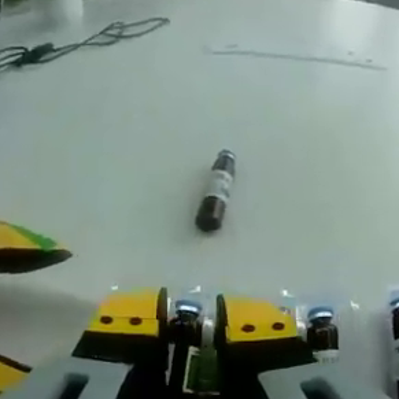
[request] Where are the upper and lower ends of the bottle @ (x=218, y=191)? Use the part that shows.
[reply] (x=229, y=150) and (x=206, y=231)
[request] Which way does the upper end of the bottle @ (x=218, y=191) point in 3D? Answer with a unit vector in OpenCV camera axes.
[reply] x=0.25, y=-0.77, z=0.59
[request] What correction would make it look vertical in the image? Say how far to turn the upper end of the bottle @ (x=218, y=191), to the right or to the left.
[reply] Turn it to the left by 15 deg.
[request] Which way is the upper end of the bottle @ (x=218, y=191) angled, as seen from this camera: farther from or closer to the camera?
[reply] Farther from the camera.
